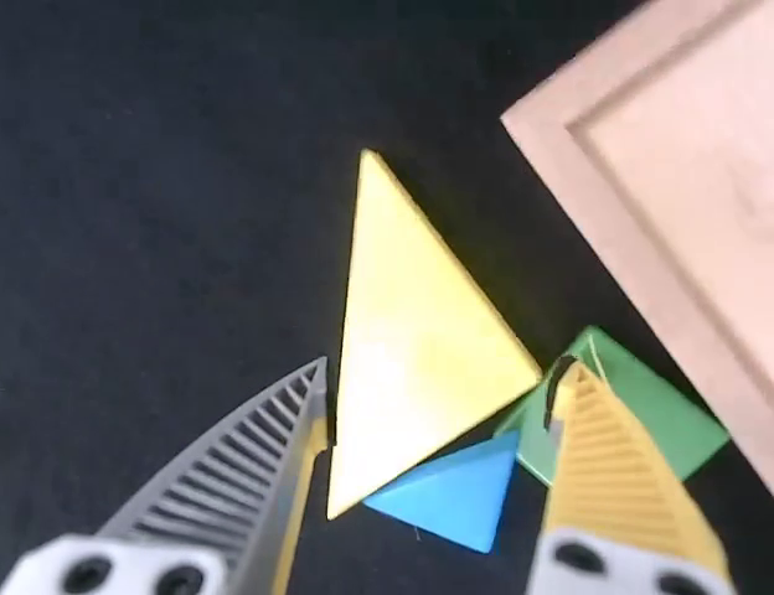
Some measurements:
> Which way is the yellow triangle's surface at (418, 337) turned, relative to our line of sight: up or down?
Down
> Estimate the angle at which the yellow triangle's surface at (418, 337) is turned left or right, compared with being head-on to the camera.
11° left
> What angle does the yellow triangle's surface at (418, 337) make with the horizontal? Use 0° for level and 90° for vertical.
4°
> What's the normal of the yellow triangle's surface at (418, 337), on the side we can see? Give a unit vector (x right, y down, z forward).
(-0.25, 0.09, -0.96)
